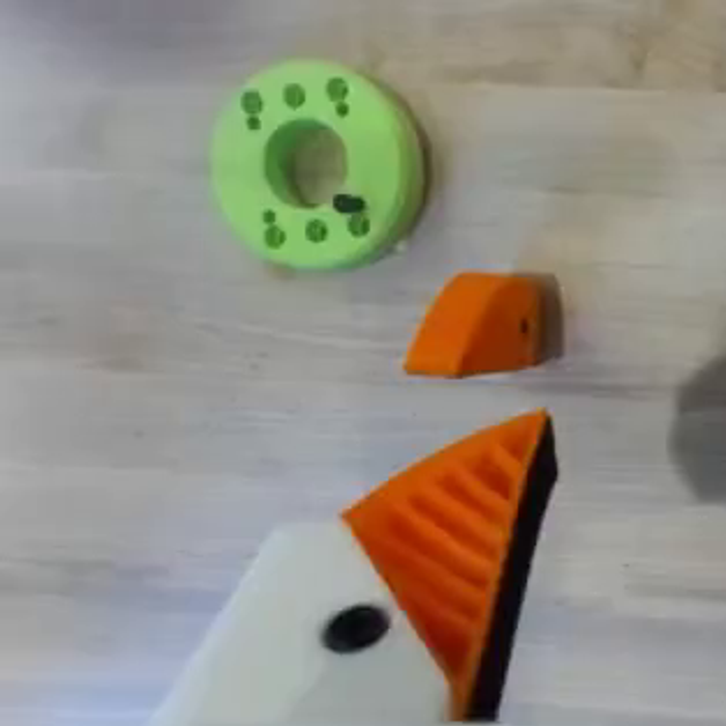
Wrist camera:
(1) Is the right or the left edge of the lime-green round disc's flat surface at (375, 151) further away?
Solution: left
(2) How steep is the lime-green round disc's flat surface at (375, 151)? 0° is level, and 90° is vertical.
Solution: 1 deg
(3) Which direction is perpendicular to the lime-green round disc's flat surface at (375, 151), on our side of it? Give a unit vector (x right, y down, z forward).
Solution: [-0.48, 0.05, -0.88]
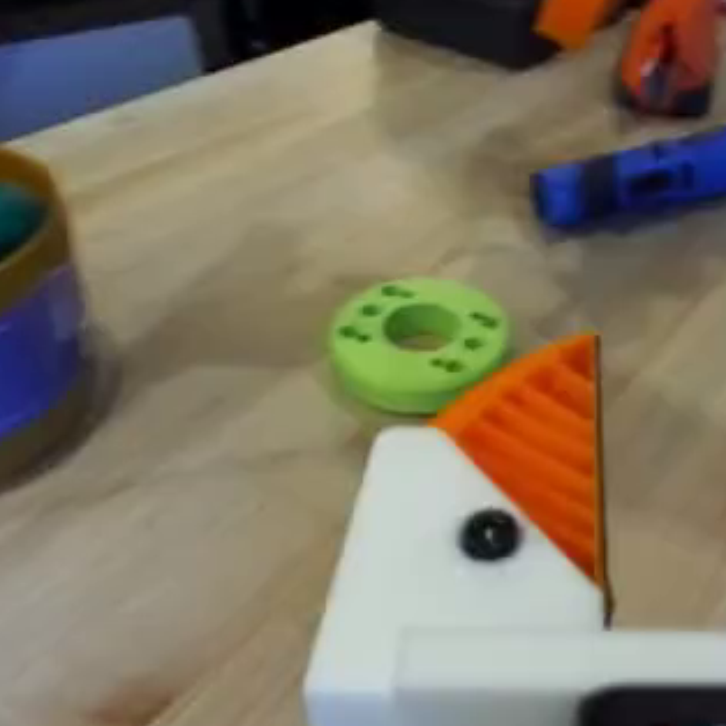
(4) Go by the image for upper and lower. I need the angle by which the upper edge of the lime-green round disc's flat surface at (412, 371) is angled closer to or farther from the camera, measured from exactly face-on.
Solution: 48 deg farther
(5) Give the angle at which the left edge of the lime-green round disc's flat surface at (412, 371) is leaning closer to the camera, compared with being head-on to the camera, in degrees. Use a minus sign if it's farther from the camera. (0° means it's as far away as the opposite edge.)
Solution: -4
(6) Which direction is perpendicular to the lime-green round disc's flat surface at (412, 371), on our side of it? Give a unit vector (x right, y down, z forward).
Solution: [-0.08, -0.75, -0.65]
